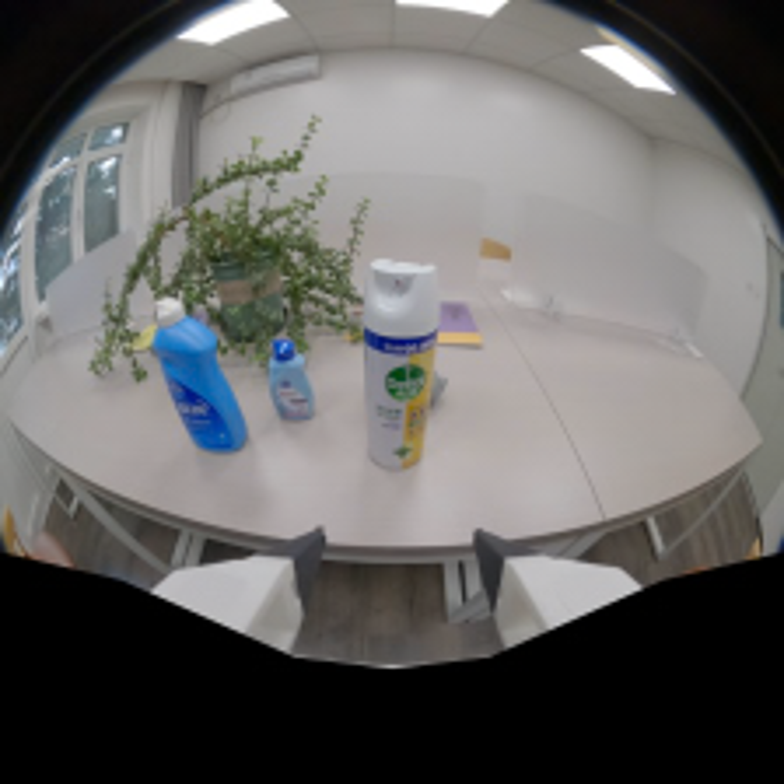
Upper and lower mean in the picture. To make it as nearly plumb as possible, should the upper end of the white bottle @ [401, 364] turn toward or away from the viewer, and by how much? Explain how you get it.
Ends: upper [407, 261]; lower [394, 467]
Axis, lower to upper (right, down, forward): (0.04, -0.82, -0.57)
Up: (0.03, -0.78, -0.63)
Result: Turn it toward the viewer by 4°

